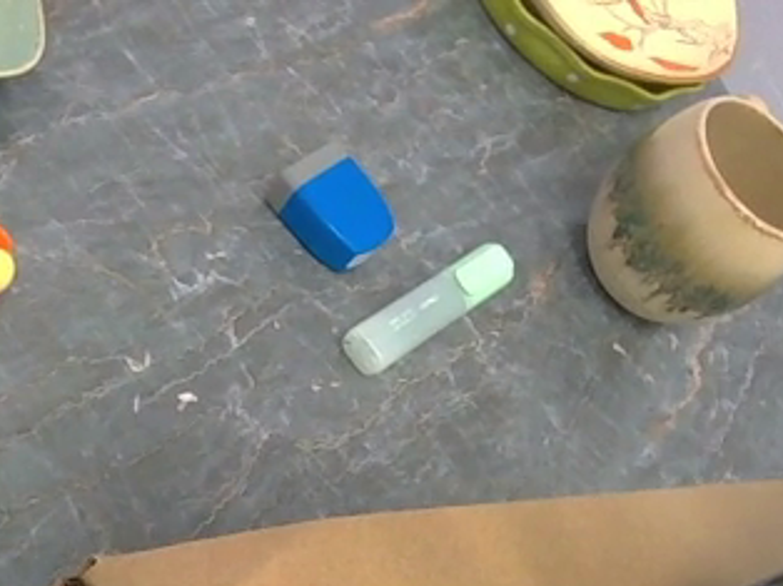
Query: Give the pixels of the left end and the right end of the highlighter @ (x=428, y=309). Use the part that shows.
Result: (x=350, y=361) and (x=509, y=255)
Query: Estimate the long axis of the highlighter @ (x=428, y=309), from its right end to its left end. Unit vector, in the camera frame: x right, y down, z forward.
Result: x=-0.61, y=0.37, z=-0.70
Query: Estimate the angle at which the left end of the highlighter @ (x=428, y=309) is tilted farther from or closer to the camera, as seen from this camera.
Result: 46° closer.
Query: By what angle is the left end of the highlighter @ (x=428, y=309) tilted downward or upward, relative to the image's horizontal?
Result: 34° down.
